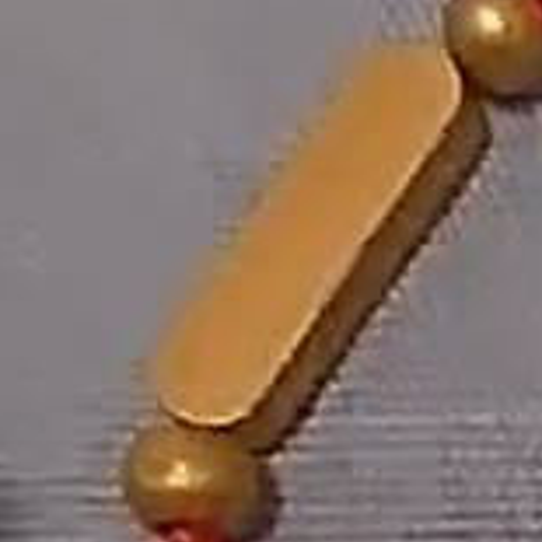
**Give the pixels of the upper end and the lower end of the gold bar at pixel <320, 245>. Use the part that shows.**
<451, 55> and <190, 434>

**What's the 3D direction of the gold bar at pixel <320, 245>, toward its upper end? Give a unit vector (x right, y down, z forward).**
x=0.57, y=-0.82, z=0.10

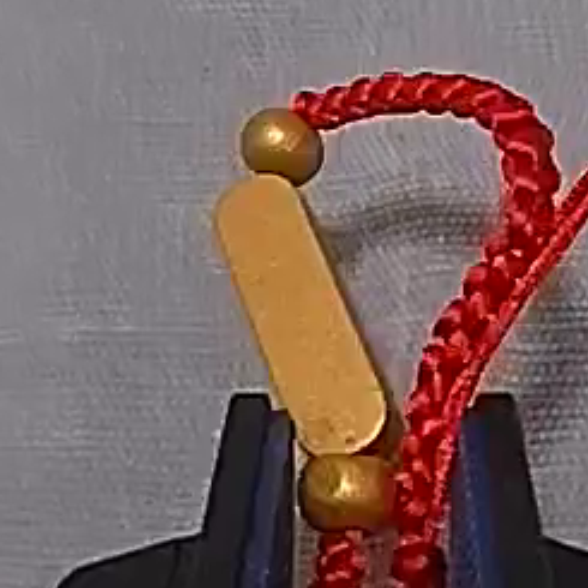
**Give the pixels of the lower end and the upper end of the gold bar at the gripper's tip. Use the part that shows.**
<351, 455> and <247, 175>

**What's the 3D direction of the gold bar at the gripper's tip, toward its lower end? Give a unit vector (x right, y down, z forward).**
x=0.28, y=0.76, z=-0.58

